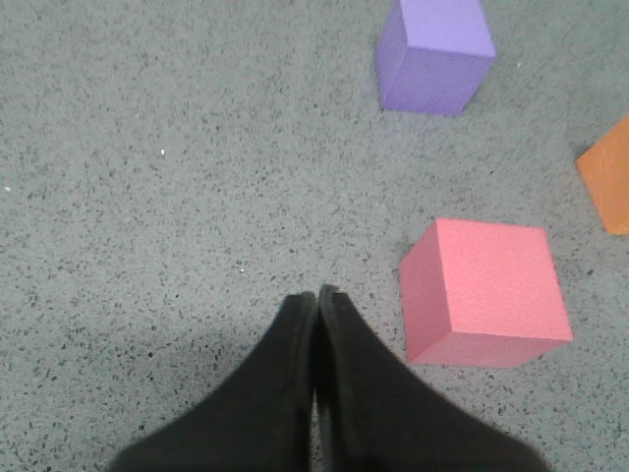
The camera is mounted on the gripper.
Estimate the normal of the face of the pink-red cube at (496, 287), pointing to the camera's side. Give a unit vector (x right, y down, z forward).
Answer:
x=0.16, y=-0.46, z=-0.87
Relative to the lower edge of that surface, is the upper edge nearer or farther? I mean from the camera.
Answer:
Farther.
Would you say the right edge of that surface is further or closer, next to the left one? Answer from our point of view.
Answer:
Further.
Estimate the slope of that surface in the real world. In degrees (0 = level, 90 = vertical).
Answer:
1°.
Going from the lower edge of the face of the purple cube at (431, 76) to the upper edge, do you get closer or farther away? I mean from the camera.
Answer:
Closer.
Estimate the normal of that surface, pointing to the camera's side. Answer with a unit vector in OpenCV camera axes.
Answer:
x=0.02, y=0.89, z=-0.46
